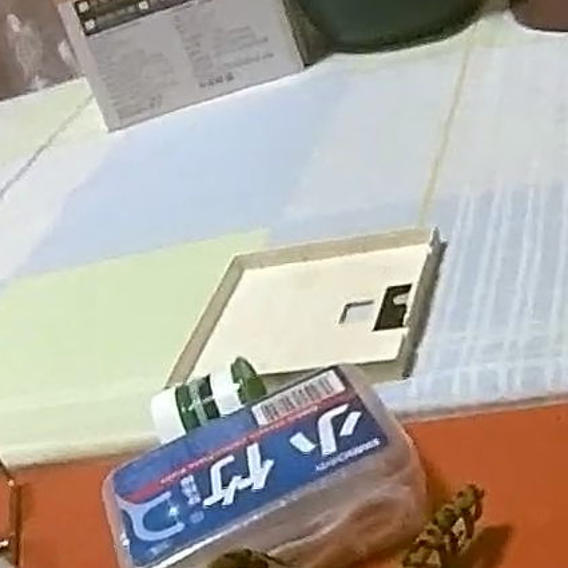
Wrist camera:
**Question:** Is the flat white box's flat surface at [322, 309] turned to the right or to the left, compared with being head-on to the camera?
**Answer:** Left.

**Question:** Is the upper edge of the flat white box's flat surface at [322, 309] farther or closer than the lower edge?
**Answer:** Farther.

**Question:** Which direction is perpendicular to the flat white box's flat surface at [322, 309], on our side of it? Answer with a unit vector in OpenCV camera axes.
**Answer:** (-0.33, -0.81, -0.48)

